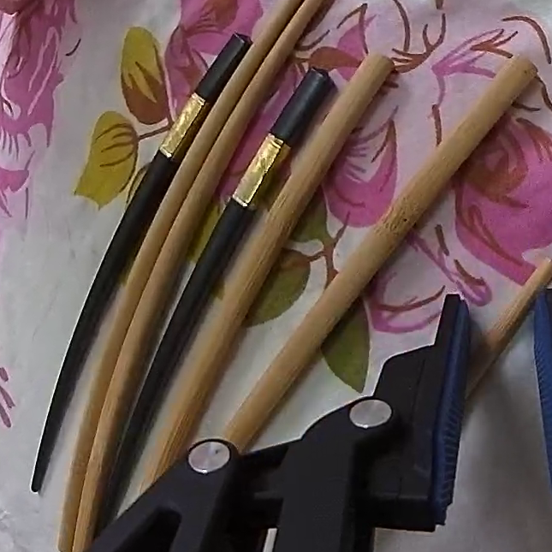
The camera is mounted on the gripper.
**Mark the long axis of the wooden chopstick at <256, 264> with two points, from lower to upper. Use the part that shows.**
<153, 483> and <383, 55>

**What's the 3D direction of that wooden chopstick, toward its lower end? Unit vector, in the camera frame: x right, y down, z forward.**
x=-0.48, y=0.84, z=0.26

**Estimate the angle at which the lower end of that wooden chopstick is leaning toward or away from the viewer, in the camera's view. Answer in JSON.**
{"direction": "away", "degrees": 19}

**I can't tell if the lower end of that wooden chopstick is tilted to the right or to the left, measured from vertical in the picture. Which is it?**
left

